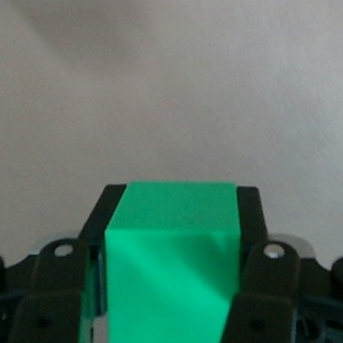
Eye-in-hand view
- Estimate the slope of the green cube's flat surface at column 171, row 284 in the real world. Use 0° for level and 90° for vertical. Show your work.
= Normal (right, down, forward): [-0.03, 0.35, -0.94]
Up: [0.05, 0.53, -0.85]
Result: 12 degrees
